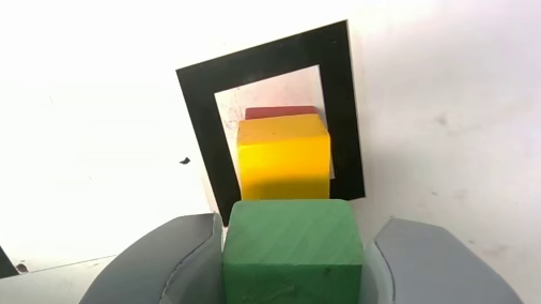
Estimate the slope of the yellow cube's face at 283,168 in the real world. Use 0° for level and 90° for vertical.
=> 4 degrees
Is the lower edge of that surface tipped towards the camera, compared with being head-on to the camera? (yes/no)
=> No
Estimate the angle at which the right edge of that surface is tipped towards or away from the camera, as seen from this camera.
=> 2 degrees away from the camera
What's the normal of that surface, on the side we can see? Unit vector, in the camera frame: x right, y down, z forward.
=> x=0.00, y=0.27, z=-0.96
